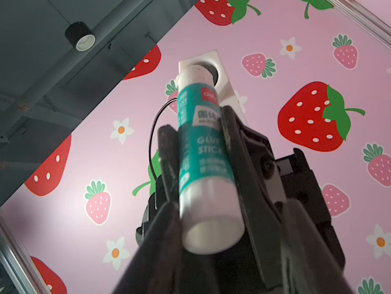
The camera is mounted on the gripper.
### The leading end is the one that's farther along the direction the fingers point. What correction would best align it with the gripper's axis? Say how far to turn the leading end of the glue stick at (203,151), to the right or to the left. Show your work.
Ends: upper (193,65); lower (215,253)
Axis, lower to upper (right, down, forward): (-0.09, -0.76, 0.65)
Fingers: (0.10, -0.68, 0.72)
Result: Turn it right by 11 degrees.

